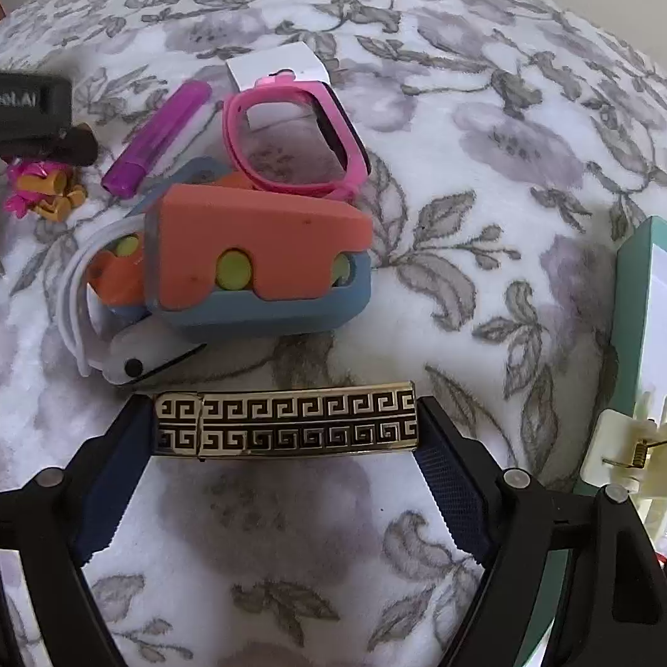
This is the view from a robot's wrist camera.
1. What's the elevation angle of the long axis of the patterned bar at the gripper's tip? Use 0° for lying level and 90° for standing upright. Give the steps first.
Ends: right (418, 414); left (152, 426)
Axis, left to right (right, down, forward): (0.99, -0.06, 0.09)
Up: (0.01, -0.30, -0.95)
Result: 3 deg
